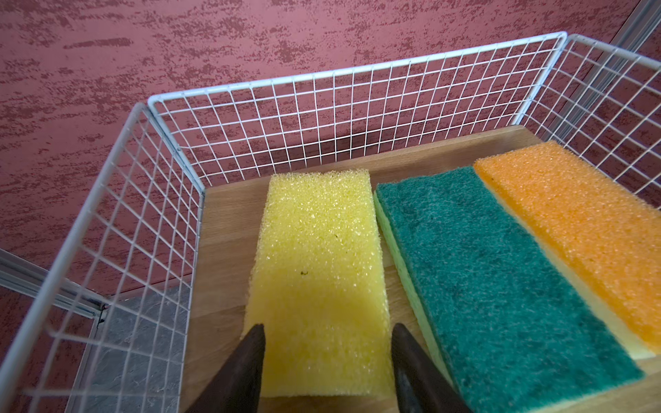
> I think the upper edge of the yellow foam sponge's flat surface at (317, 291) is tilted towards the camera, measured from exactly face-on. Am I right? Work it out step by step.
Normal (right, down, forward): (0.01, -0.63, -0.78)
Result: no
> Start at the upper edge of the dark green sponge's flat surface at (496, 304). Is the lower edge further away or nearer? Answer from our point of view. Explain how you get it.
Normal (right, down, forward): (-0.02, -0.62, -0.79)
Result: nearer
